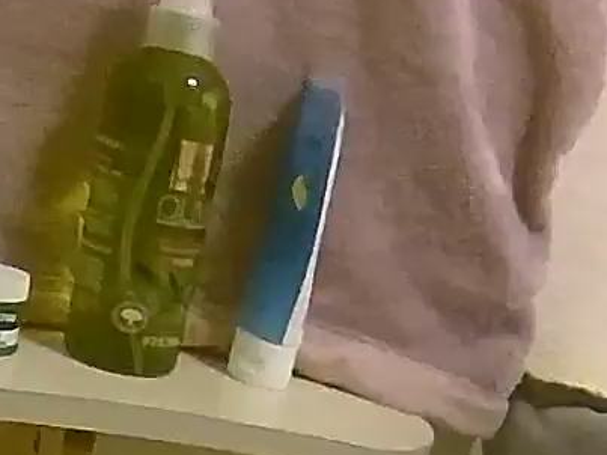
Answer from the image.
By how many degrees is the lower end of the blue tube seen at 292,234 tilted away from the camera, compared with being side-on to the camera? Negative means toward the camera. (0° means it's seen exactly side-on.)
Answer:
3
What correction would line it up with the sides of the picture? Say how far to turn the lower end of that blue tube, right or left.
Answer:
Turn it right by 13°
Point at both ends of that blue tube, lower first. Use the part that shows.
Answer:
255,386 and 326,83
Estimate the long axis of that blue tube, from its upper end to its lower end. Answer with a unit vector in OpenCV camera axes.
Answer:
x=-0.25, y=0.97, z=0.04
